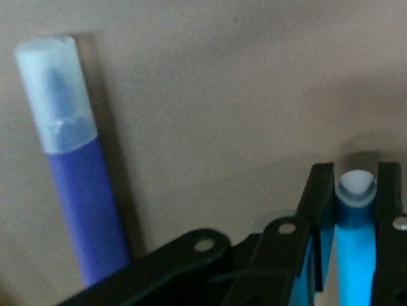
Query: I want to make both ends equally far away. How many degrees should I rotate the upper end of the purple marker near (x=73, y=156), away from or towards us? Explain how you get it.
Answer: Ends: upper (x=42, y=38); lower (x=105, y=278)
Axis, lower to upper (right, down, forward): x=-0.20, y=-0.88, z=-0.44
Result: Turn it 24° away from us
